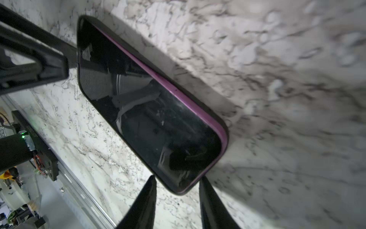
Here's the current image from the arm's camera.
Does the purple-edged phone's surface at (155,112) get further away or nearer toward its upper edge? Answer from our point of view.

nearer

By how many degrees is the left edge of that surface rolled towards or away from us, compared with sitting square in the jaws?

away by 27°

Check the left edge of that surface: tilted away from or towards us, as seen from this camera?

away

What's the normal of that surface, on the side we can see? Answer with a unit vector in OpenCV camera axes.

(-0.41, 0.26, -0.87)

